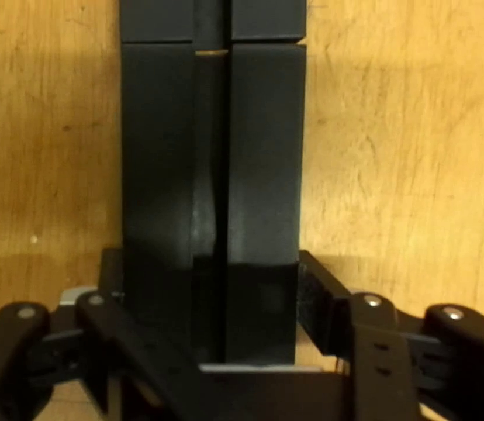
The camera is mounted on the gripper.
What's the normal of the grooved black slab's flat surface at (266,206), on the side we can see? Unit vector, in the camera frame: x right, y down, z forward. (0.24, 0.10, -0.96)
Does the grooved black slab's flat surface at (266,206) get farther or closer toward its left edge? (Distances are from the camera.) closer
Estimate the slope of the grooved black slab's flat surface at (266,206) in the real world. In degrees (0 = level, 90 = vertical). 2 degrees
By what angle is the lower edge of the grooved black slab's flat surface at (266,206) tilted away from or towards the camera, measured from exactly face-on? away by 6 degrees
